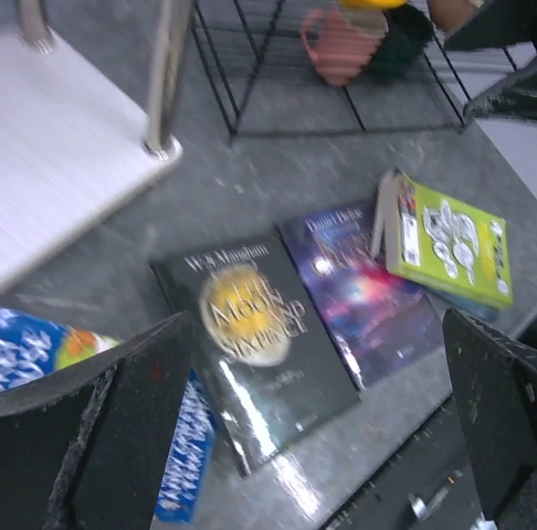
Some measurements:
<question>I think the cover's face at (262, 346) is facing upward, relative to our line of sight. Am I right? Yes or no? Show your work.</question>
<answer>Normal (right, down, forward): (0.44, -0.45, -0.77)
Result: yes</answer>
